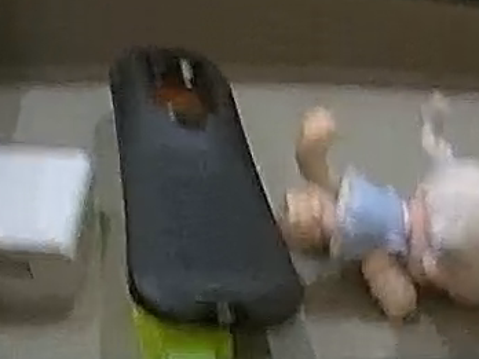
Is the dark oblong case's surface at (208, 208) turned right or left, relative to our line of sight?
right
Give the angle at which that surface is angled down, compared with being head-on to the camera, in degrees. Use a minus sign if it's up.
-54
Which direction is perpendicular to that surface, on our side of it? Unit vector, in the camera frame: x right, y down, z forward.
[0.19, -0.82, -0.54]
